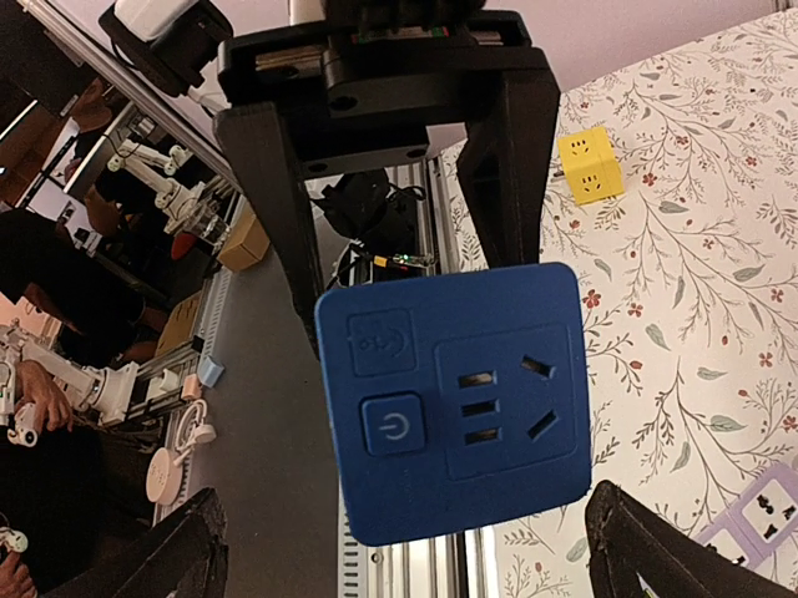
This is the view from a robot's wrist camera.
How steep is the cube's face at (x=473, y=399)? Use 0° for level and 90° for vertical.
49 deg
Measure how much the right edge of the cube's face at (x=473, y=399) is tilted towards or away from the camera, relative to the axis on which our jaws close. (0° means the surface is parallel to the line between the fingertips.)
5 deg away
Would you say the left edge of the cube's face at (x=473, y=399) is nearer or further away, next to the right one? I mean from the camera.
nearer
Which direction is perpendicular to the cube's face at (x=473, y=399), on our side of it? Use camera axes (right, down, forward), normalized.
x=0.08, y=-0.05, z=-1.00
